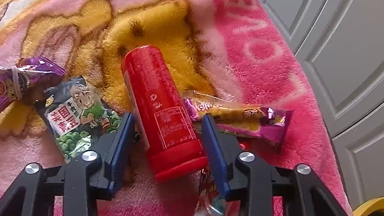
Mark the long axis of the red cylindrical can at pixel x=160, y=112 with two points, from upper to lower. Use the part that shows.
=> x=137, y=47 and x=184, y=176
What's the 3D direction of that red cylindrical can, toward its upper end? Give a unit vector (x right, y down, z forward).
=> (-0.38, -0.86, 0.34)
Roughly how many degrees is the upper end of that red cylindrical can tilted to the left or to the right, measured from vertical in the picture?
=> Left by 20°
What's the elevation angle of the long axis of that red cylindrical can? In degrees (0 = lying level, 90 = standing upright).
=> 0°
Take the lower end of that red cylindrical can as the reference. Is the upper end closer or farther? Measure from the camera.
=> Farther
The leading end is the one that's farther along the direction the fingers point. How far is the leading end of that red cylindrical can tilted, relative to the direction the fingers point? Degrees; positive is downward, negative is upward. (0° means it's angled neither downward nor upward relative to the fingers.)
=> -40
